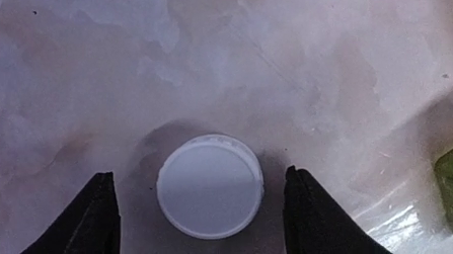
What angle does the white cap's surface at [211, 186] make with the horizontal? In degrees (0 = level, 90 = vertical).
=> 5°.
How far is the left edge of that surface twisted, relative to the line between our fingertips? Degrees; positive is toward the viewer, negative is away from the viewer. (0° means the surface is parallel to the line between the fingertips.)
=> -11
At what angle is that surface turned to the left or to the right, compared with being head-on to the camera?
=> 10° left.
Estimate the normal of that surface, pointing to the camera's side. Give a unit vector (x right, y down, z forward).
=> (-0.12, 0.04, -0.99)
